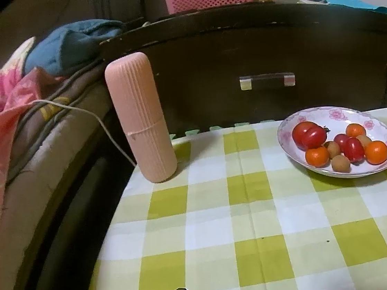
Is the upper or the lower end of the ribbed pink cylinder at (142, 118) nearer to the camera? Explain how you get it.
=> Ends: upper (125, 56); lower (164, 180)
Axis, lower to upper (right, down, forward): [-0.22, -0.84, -0.49]
Result: upper
